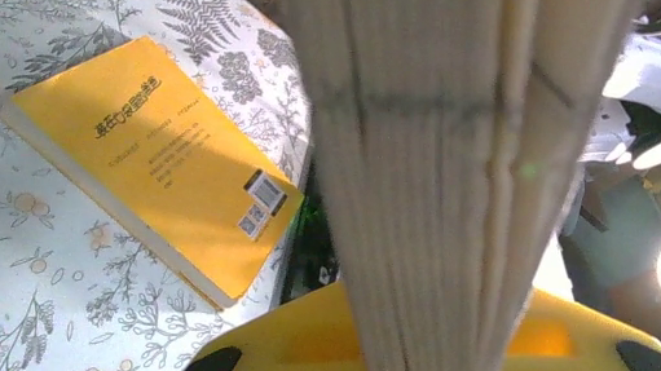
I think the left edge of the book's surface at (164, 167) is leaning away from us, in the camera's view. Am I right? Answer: nope
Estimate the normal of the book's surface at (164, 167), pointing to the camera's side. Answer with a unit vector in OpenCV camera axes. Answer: x=0.66, y=-0.45, z=-0.60
